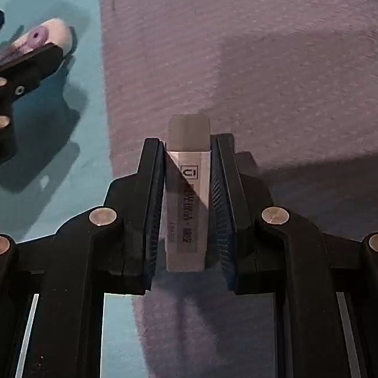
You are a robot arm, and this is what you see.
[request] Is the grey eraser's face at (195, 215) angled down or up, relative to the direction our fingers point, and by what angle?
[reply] 10 degrees up
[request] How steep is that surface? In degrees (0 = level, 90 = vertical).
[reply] 39 degrees
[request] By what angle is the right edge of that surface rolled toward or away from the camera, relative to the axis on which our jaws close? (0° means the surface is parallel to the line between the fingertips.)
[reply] 3 degrees away from the camera
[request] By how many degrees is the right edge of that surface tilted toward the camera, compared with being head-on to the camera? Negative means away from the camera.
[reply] -5
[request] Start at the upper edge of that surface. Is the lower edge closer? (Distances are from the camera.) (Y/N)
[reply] N
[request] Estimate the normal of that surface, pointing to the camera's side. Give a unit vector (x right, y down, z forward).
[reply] x=0.06, y=0.44, z=-0.90
